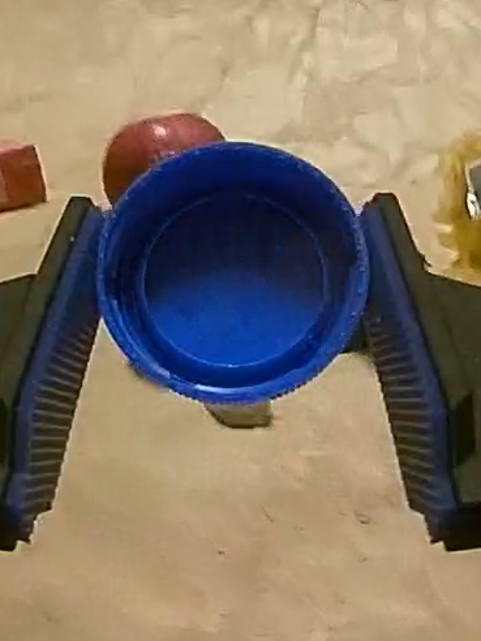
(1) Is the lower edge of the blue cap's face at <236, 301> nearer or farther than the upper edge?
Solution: Nearer
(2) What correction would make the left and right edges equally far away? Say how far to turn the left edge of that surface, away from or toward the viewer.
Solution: Turn it toward the viewer by 3 deg
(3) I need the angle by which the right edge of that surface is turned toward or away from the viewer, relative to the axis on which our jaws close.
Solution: Toward by 3 deg
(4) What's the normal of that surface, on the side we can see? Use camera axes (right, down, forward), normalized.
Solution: x=-0.04, y=-0.12, z=-0.99
